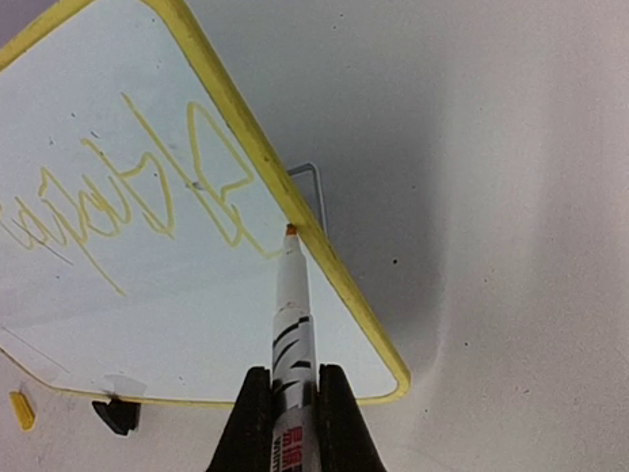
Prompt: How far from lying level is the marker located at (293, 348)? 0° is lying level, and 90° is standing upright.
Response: 26°.

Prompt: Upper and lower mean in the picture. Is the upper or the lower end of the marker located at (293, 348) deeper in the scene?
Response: Upper.

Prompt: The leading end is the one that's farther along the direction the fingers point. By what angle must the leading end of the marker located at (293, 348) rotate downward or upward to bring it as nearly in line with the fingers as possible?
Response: Turn it up by 3°.

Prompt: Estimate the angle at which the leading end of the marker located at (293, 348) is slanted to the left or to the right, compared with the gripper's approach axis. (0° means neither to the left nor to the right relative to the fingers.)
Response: Left by 1°.

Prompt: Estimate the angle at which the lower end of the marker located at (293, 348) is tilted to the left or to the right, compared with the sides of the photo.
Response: Right by 1°.

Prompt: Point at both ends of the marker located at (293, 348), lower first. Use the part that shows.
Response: (296, 471) and (291, 224)

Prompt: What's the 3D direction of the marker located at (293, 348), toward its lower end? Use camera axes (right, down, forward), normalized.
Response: [0.05, 0.56, -0.83]

